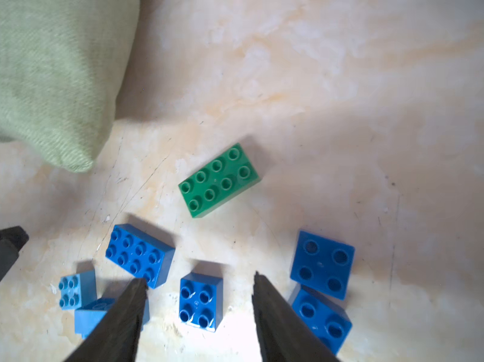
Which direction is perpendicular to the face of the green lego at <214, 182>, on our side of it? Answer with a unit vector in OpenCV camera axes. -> x=-0.20, y=-0.17, z=-0.97
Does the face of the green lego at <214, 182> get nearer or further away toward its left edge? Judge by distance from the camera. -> Further away.
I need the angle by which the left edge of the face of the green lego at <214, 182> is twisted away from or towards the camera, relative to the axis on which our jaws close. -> Away by 24 degrees.
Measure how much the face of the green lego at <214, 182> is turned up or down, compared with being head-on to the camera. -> Up by 10 degrees.
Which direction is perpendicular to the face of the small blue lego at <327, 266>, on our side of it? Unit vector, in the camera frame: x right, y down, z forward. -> x=-0.32, y=-0.19, z=-0.93
